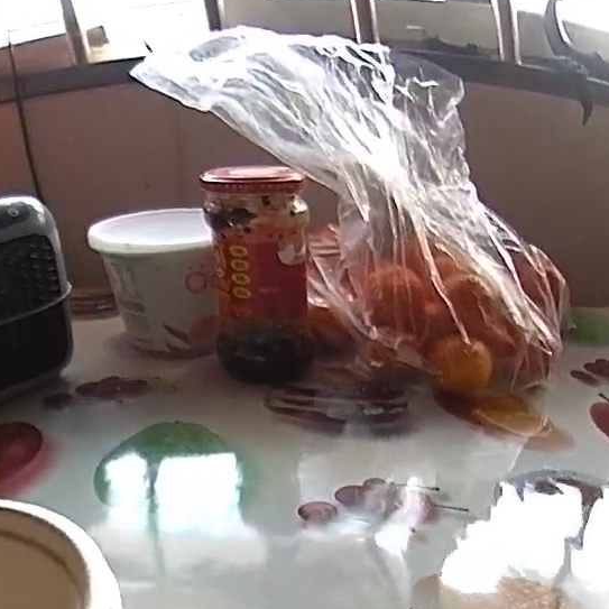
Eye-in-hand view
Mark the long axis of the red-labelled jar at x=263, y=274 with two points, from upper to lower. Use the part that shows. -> x=249, y=166 and x=273, y=384
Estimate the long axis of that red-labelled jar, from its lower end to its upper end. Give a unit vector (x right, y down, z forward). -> [-0.03, -0.94, -0.33]
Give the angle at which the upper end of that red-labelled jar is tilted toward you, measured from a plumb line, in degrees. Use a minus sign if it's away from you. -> 0
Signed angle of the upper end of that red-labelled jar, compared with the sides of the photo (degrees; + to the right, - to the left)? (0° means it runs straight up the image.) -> -6
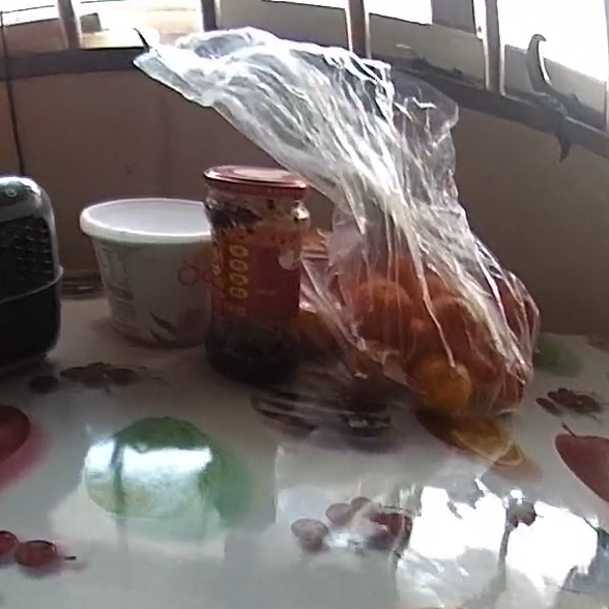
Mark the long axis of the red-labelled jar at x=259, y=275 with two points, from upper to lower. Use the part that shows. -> x=262, y=167 and x=250, y=383
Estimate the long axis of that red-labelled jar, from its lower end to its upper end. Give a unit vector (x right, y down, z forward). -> [0.14, -0.93, -0.35]
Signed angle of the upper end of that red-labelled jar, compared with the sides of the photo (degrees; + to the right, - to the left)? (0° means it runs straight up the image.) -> 3
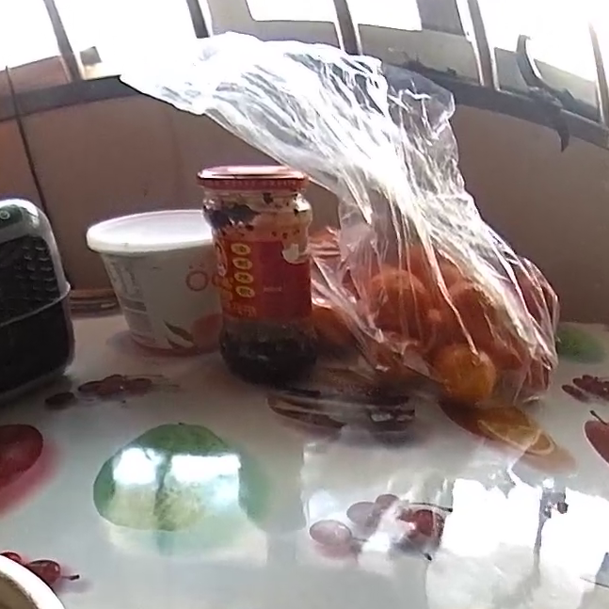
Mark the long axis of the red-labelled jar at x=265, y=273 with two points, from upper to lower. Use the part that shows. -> x=252, y=165 and x=271, y=383
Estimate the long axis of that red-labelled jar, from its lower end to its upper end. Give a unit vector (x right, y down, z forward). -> [0.02, -0.94, -0.34]
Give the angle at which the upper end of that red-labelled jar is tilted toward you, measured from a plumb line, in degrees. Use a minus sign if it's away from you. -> 0
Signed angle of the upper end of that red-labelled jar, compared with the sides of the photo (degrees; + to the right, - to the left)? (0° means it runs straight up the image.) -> -5
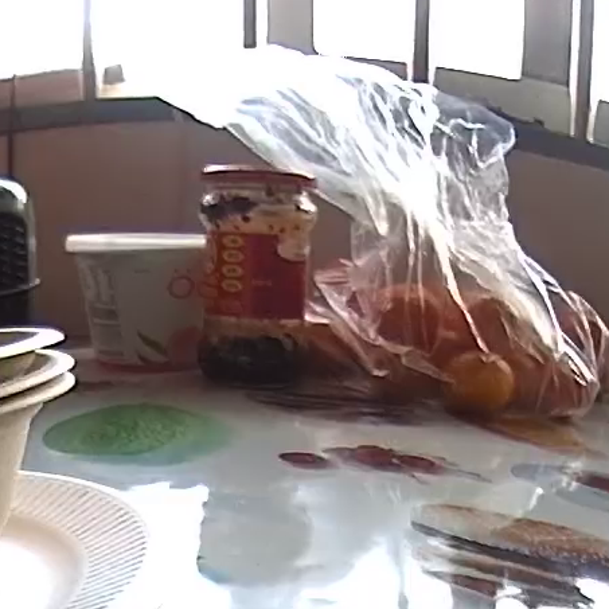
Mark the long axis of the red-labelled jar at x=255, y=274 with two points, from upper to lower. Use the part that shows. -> x=256, y=166 and x=254, y=383
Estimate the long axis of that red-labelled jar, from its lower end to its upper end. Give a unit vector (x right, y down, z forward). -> [0.05, -0.99, -0.12]
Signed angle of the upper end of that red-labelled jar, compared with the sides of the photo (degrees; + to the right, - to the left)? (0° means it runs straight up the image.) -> 1
